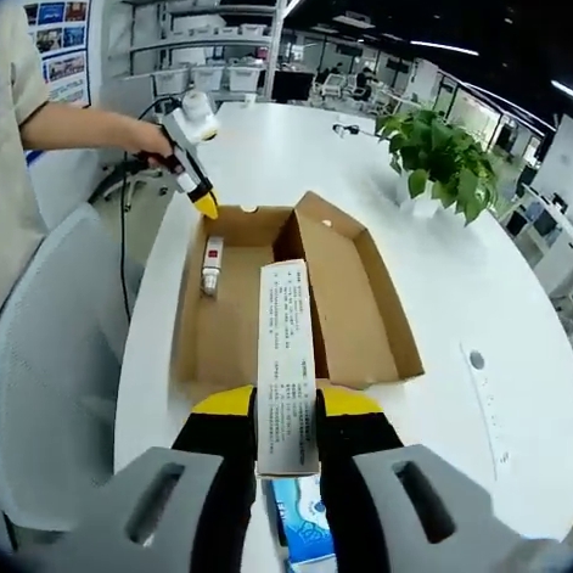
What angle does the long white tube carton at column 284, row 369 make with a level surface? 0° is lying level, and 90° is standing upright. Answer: 6°
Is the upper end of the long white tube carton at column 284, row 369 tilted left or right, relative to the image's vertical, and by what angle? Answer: 1° left
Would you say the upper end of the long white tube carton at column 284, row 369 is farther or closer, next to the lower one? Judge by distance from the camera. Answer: farther
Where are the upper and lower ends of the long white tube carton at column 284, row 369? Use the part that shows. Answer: column 282, row 260 and column 286, row 477
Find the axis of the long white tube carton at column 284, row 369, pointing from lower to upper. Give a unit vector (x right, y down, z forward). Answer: [-0.02, -0.85, 0.53]
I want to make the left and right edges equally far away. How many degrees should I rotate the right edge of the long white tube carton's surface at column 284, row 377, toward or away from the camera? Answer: turn it 9° away from the camera
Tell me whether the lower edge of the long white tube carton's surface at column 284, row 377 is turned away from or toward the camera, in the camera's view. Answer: toward the camera
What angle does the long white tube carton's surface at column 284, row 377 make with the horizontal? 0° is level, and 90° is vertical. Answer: 17°
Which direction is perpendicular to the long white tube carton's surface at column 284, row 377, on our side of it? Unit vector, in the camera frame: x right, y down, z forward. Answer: [-0.14, -0.52, -0.84]
